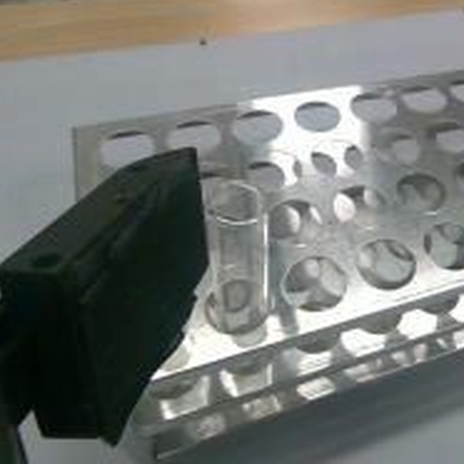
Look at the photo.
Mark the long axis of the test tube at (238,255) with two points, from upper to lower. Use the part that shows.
(236,180) and (241,333)
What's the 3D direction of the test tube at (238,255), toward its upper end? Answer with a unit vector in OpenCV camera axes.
x=-0.03, y=-0.83, z=0.56
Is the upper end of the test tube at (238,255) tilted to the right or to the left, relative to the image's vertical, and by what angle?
2° left.
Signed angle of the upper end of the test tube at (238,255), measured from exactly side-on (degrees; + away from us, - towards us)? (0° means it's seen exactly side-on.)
32
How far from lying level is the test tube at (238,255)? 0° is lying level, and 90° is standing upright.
2°.
